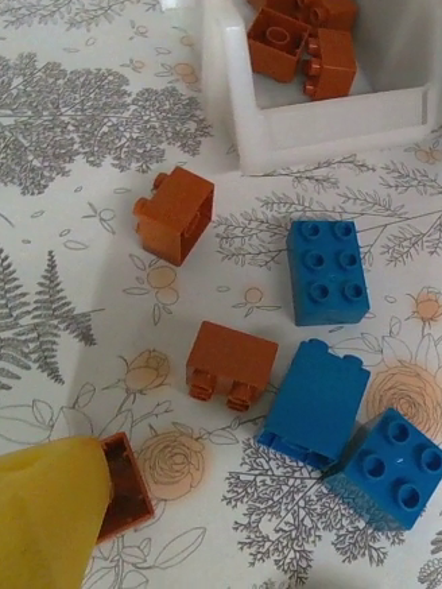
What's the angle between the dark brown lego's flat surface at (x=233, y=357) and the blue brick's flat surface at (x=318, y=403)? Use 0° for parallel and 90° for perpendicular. 1 degree.
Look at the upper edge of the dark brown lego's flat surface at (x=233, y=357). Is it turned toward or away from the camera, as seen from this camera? Away.
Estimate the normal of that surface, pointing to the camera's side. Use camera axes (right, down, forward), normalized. [0.04, -0.39, -0.92]
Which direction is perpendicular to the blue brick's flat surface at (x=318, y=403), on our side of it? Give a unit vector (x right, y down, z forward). [0.04, -0.40, -0.91]
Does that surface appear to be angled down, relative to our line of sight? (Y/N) N
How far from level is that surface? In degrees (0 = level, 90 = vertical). 1 degree.
